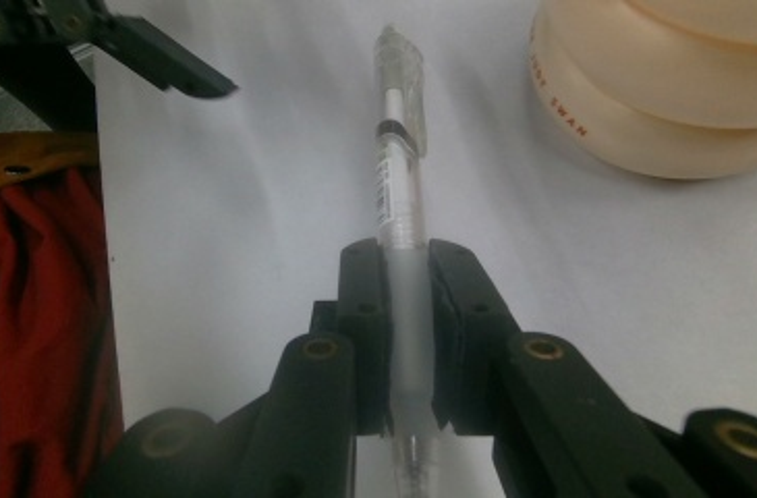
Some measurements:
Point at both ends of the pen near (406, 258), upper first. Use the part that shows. (392, 25) and (419, 497)
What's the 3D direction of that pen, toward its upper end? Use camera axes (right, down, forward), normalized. (-0.04, -0.96, 0.27)
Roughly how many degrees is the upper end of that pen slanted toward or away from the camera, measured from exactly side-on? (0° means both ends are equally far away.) 18 degrees away from the camera
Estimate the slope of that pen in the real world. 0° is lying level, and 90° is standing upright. 2 degrees
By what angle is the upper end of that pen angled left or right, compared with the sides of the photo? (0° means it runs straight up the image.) 3 degrees left
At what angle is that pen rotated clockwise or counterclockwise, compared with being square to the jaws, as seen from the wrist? 2 degrees counterclockwise
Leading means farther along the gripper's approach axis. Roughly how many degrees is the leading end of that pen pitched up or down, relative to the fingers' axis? 56 degrees up
